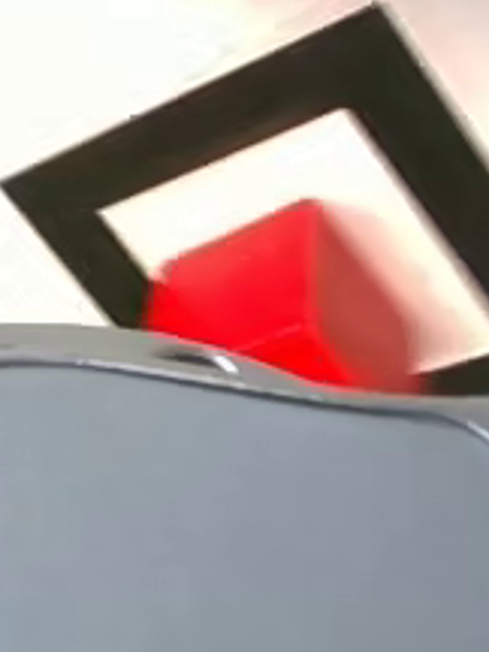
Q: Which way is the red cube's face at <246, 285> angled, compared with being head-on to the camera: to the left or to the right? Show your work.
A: Normal (right, down, forward): (-0.55, -0.64, -0.53)
Result: Left.
